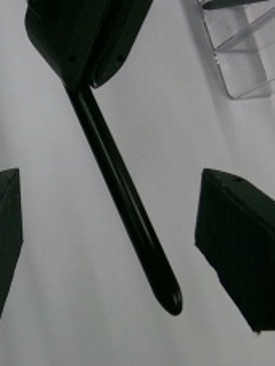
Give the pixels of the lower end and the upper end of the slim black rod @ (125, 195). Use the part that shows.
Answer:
(177, 313) and (76, 85)
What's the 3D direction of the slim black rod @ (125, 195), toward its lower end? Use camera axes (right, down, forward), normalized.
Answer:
[0.40, 0.90, -0.14]
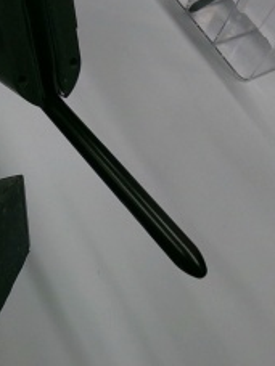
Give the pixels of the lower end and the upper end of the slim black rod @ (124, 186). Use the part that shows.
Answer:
(203, 276) and (47, 98)
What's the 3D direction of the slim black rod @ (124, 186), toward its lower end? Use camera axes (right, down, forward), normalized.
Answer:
[0.63, 0.70, -0.34]
